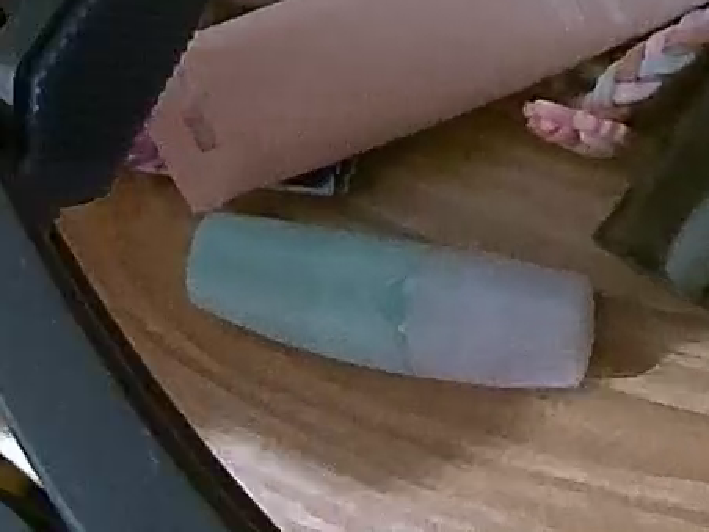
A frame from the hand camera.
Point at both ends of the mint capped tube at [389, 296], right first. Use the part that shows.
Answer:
[594, 322] and [188, 248]
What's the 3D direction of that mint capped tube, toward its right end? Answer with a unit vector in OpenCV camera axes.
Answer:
[0.90, 0.14, -0.40]
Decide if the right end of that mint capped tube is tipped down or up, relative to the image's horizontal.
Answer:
Down
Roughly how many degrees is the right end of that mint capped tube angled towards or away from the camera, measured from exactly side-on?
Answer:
Towards by 23°
